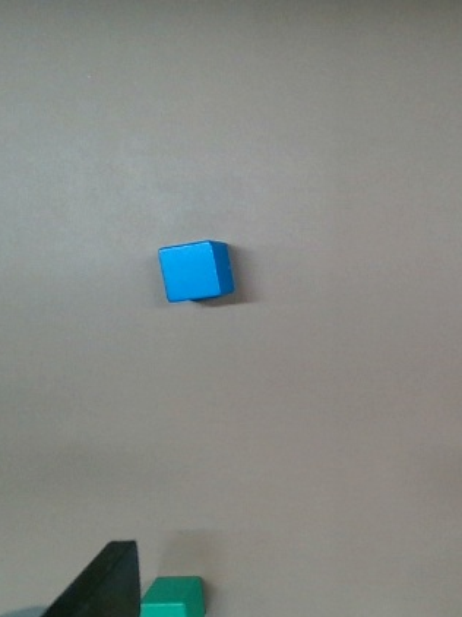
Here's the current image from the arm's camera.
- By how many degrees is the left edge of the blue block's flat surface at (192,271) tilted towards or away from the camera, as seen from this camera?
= 17° away
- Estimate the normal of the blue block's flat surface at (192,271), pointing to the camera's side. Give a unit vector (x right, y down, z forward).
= x=-0.23, y=0.08, z=-0.97
